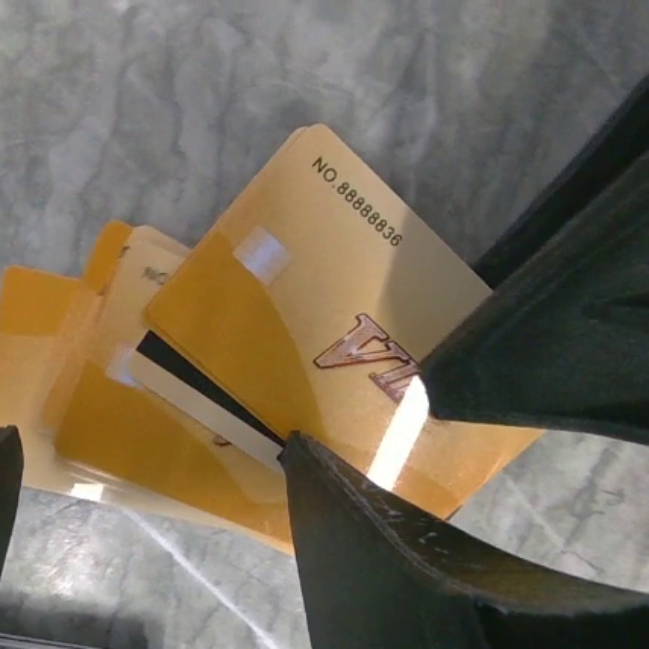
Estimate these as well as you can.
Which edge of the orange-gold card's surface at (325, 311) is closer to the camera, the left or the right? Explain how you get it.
Normal (right, down, forward): (0.20, 0.16, -0.97)
Result: Left.
